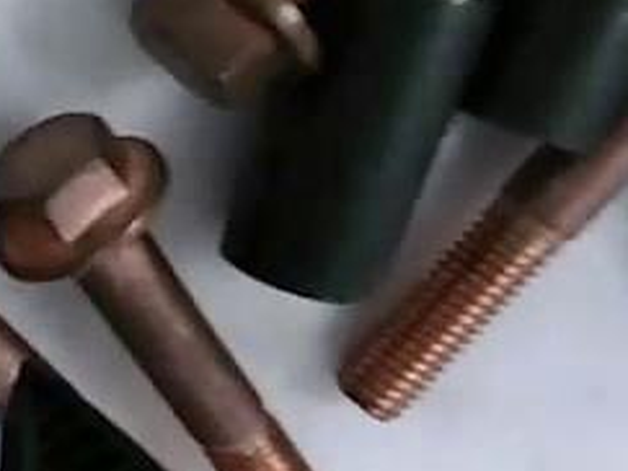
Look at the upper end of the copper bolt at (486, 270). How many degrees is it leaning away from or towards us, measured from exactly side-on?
towards us by 4°
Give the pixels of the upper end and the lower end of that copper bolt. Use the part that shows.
(623, 123) and (359, 404)
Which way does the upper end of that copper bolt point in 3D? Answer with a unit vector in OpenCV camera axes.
x=0.62, y=-0.78, z=-0.11
